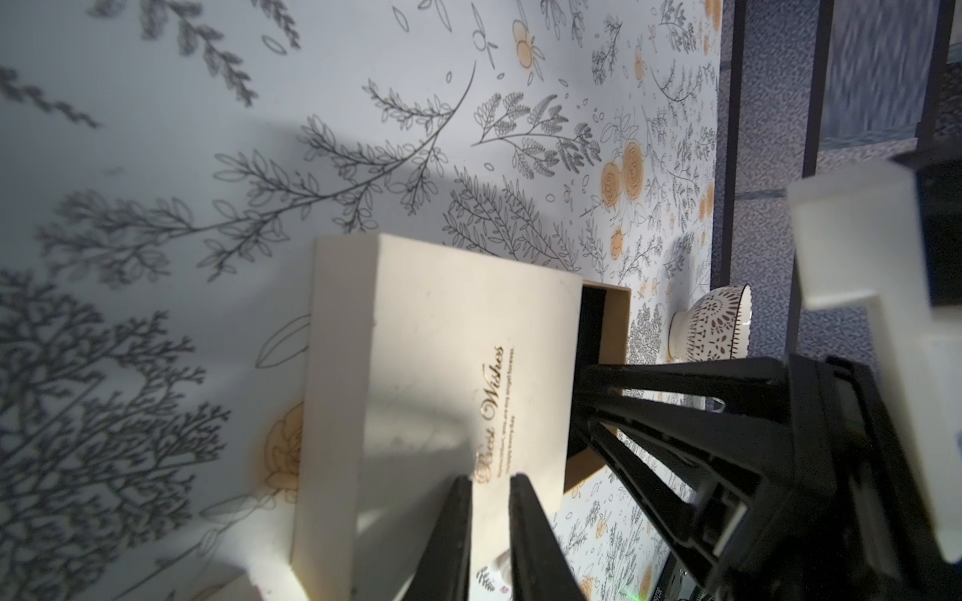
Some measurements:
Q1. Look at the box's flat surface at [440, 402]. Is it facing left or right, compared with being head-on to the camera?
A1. Right

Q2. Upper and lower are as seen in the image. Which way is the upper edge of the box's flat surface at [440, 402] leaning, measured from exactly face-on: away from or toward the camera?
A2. Toward

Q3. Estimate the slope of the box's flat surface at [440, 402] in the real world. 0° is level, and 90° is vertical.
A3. 1°

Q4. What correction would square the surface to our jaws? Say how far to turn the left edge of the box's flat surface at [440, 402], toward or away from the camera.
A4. Turn it 45° away from the camera

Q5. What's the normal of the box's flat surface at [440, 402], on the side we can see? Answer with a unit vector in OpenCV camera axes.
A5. x=0.70, y=0.11, z=-0.70

